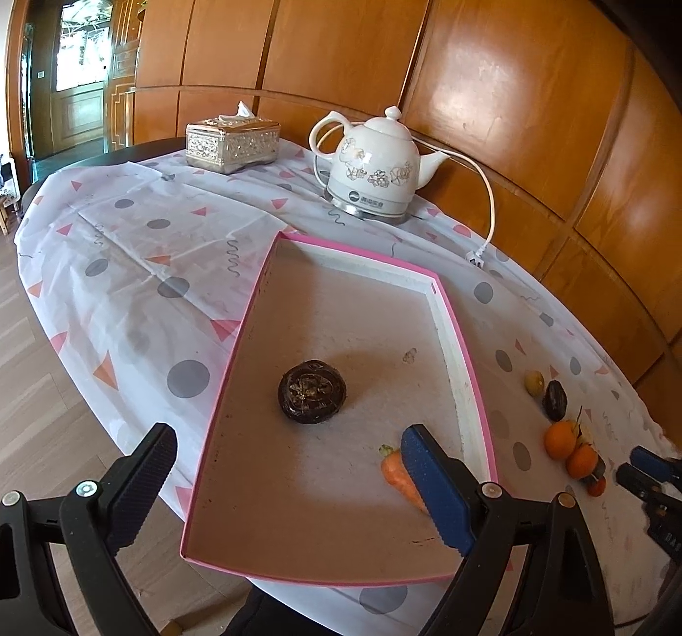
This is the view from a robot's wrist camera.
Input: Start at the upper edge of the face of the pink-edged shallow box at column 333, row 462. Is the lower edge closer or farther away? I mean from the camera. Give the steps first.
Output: Normal (right, down, forward): [0.29, -0.70, -0.65]
Result: closer
